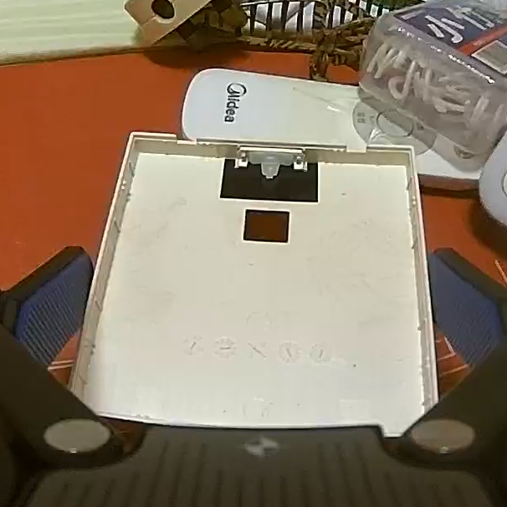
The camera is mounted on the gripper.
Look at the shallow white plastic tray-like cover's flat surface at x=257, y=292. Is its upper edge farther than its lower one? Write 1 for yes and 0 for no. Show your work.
Normal (right, down, forward): [-0.05, -0.52, -0.85]
Result: 1
